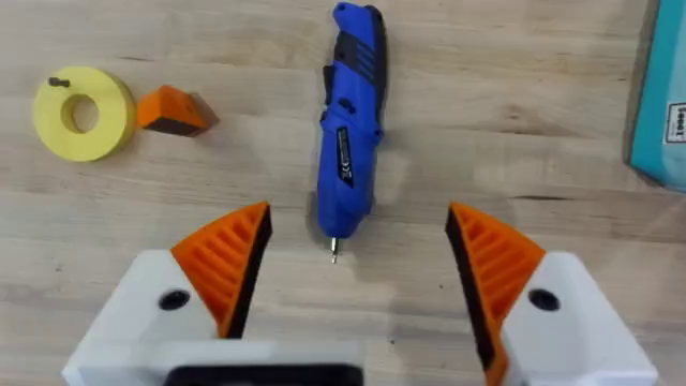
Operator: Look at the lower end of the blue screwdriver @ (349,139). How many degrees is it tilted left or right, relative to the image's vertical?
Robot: Left by 7 degrees.
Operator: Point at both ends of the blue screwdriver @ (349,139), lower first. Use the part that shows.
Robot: (333,263) and (366,5)
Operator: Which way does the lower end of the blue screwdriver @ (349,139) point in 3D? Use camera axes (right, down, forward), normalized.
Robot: x=-0.12, y=0.99, z=0.03
